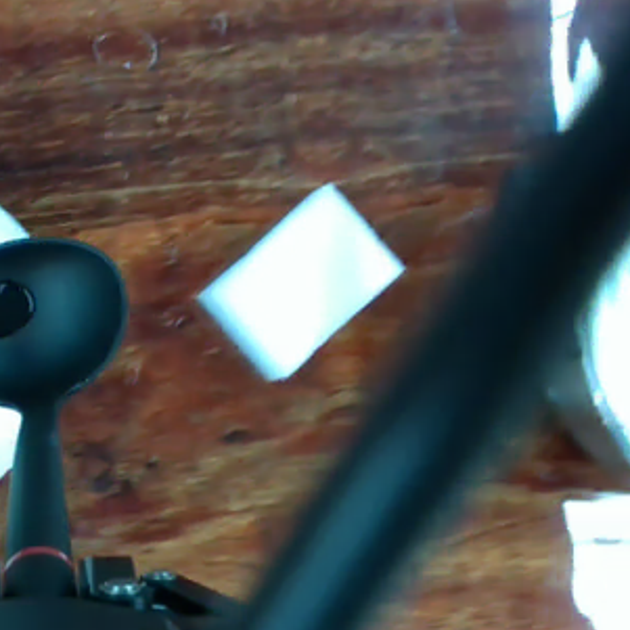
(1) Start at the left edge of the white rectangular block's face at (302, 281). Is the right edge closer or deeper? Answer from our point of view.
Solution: Deeper
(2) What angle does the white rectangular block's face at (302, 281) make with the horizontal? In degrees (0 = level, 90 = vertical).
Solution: 1°
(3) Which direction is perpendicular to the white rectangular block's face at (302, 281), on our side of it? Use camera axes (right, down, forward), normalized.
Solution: [0.38, -0.08, -0.92]
